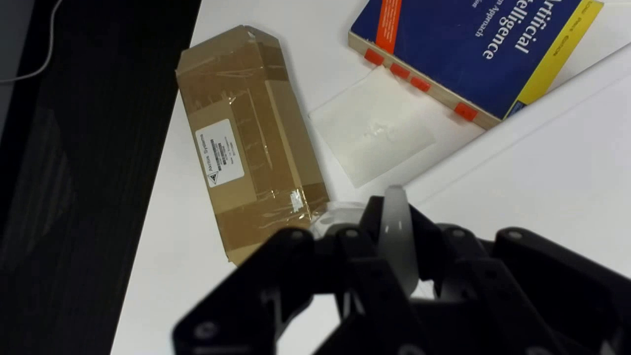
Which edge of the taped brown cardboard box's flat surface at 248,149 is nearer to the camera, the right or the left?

The right edge

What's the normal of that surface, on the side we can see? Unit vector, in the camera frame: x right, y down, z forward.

[-0.22, -0.04, -0.97]

